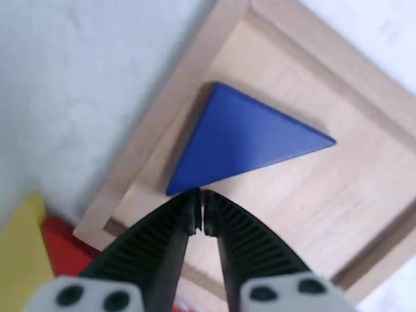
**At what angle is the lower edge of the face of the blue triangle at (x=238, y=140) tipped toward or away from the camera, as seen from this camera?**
19° away

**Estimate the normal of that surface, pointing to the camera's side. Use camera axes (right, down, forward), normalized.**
x=-0.04, y=0.37, z=-0.93

